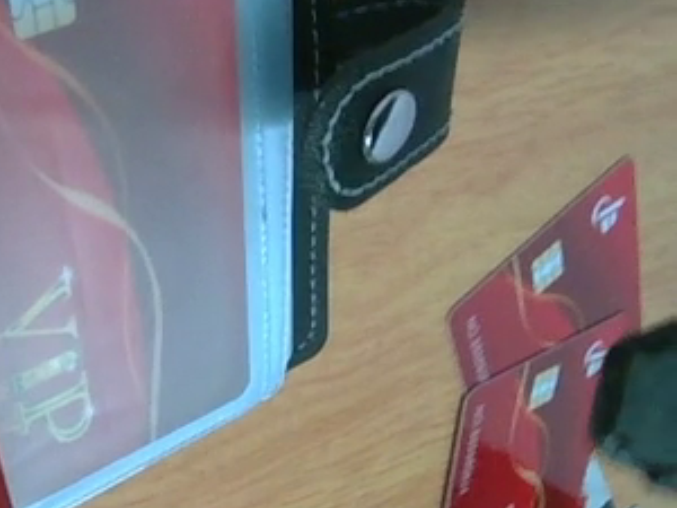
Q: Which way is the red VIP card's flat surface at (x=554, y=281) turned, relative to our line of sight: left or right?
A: right
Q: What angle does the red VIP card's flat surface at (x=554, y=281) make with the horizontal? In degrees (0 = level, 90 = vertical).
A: 0°
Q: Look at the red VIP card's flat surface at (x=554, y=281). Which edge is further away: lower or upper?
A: the lower edge
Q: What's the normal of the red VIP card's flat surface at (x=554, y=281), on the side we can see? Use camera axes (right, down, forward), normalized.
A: [0.71, 0.38, -0.59]
